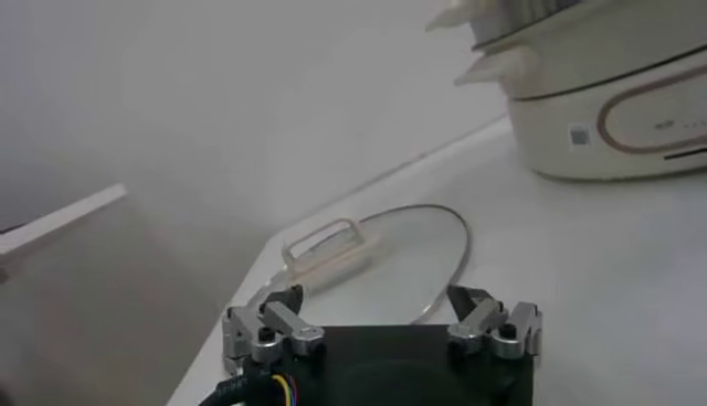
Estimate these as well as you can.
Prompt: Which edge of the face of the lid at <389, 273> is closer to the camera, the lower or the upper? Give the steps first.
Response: Normal (right, down, forward): (-0.47, -0.84, -0.27)
Result: lower

